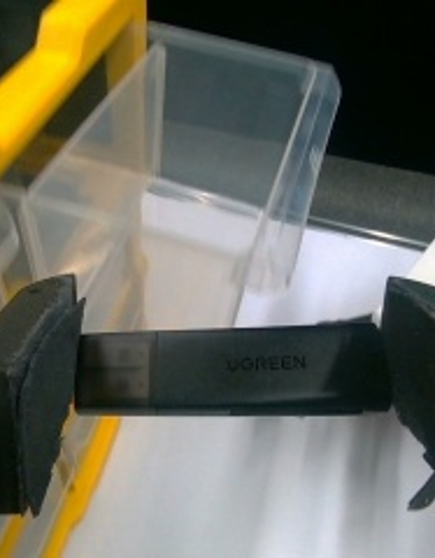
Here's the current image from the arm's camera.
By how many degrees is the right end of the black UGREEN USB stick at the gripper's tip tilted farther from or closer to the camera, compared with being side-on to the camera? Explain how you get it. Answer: Ends: right (387, 367); left (75, 375)
Axis, left to right (right, down, forward): x=1.00, y=-0.04, z=0.00
Result: farther by 1 degree
